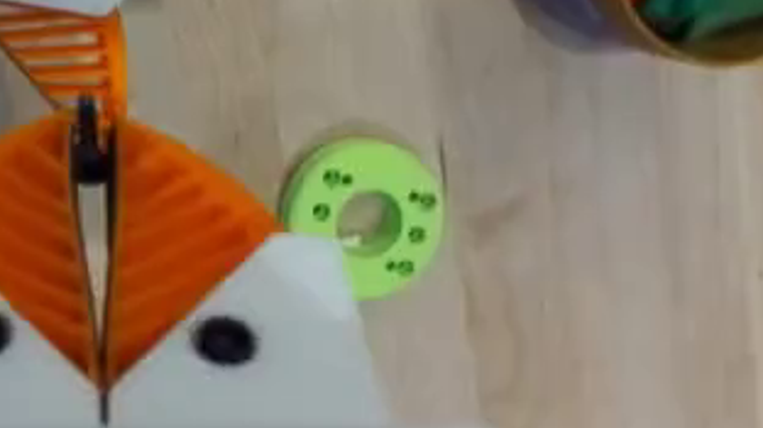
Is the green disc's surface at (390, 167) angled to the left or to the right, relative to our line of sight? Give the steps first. Normal (right, down, forward): (0.44, 0.27, -0.86)
Result: to the right
